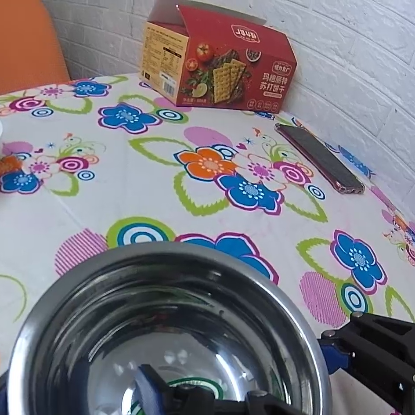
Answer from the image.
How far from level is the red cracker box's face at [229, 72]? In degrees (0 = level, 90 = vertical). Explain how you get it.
Normal (right, down, forward): x=0.51, y=0.65, z=-0.57
Up: x=0.31, y=-0.75, z=-0.59
Result: 89 deg.
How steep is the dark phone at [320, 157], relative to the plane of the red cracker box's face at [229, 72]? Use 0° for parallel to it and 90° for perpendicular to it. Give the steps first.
Ends: right [359, 196]; left [278, 121]
Axis, left to right (right, down, forward): x=0.50, y=0.65, z=-0.57
Other normal: x=0.51, y=0.65, z=-0.57
Result: 90 deg.
